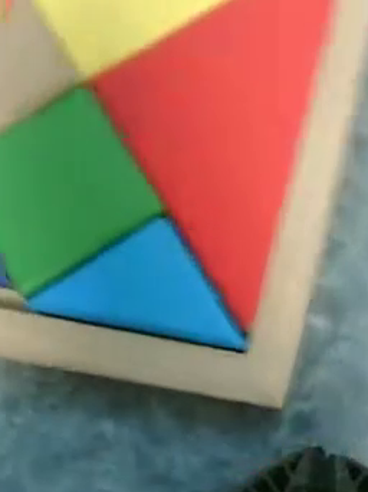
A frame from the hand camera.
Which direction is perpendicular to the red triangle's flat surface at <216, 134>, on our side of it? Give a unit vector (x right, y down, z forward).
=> (-0.24, -0.33, -0.91)
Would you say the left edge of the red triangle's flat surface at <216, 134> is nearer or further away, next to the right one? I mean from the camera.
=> further away
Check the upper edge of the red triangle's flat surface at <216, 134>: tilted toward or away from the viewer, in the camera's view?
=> away
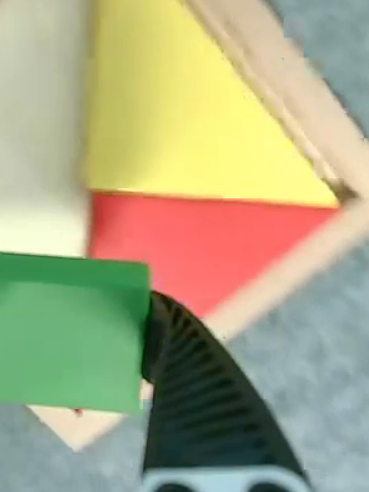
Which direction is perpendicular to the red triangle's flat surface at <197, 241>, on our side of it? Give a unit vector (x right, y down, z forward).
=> (0.24, 0.34, -0.91)
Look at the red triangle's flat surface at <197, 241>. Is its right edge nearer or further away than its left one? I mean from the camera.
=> further away
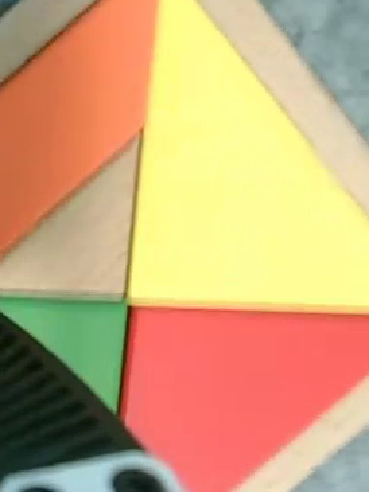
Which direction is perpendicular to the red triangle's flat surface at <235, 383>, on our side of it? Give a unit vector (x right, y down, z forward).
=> (0.42, 0.25, -0.87)
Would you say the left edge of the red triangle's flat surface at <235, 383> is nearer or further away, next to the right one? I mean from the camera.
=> nearer
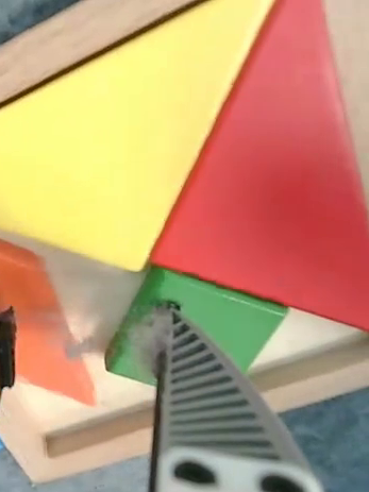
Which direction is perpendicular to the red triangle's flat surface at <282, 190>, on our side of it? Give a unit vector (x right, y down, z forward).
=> (0.25, 0.43, -0.87)
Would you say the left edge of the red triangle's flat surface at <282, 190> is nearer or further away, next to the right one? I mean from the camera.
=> nearer
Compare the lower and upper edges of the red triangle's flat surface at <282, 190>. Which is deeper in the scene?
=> lower
